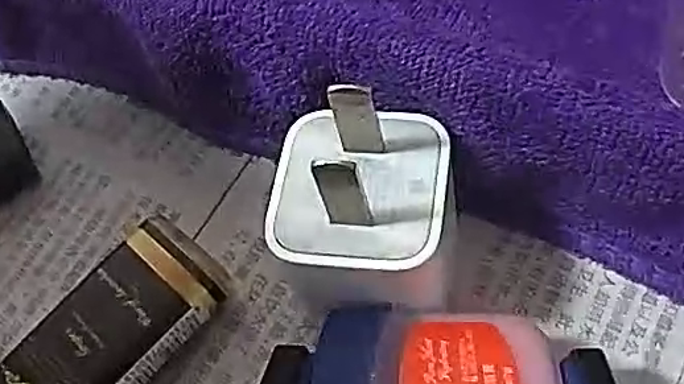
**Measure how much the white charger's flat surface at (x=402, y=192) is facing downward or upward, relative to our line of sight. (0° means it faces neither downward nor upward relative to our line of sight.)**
30° upward

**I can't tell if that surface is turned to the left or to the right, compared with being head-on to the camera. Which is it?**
To the left

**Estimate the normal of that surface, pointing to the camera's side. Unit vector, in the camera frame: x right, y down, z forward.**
(-0.19, -0.50, -0.84)

